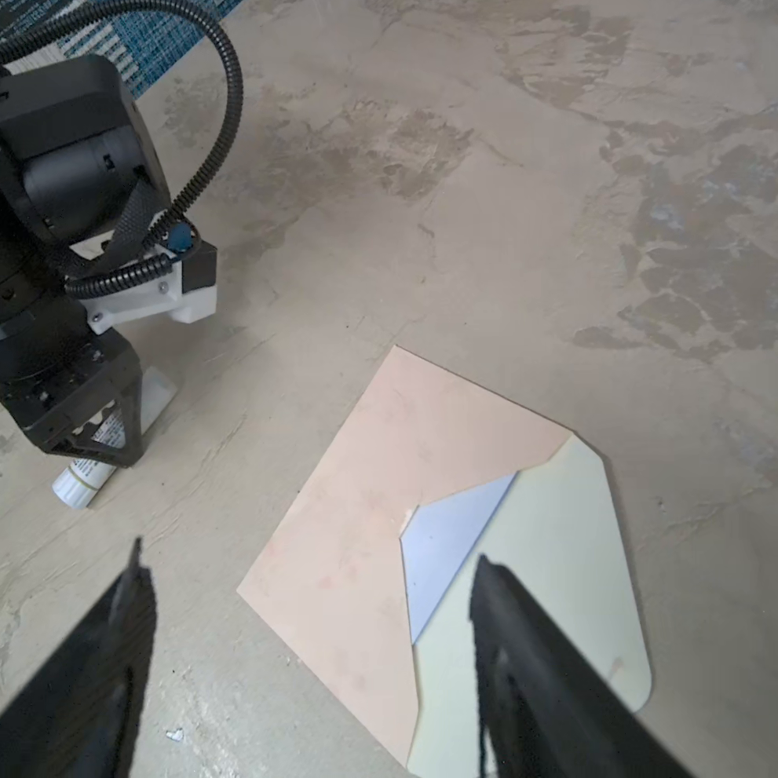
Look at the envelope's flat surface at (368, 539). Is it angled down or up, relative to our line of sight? up
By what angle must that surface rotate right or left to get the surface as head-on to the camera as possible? turn it right by 16°
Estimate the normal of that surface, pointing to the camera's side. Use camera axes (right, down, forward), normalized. [-0.24, -0.42, -0.87]
